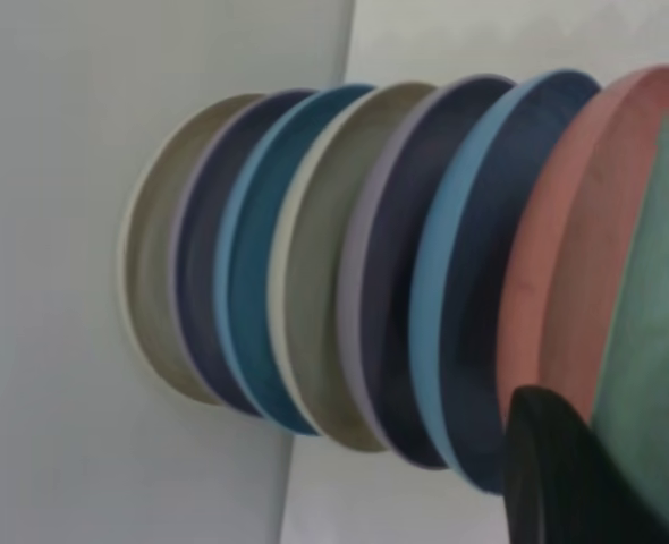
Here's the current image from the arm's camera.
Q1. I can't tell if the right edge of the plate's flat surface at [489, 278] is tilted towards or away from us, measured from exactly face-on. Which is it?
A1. Away.

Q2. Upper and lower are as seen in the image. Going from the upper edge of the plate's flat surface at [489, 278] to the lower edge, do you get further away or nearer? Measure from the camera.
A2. Further away.

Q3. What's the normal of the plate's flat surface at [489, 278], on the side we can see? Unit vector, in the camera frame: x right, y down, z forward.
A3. [0.71, 0.12, -0.70]

